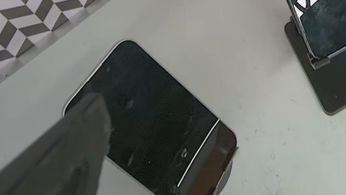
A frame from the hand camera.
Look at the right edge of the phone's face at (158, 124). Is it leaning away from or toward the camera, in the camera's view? Away.
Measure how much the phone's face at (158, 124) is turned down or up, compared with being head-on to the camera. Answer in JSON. {"direction": "down", "degrees": 13}
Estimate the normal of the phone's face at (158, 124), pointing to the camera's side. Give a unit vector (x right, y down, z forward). x=0.36, y=0.16, z=-0.92
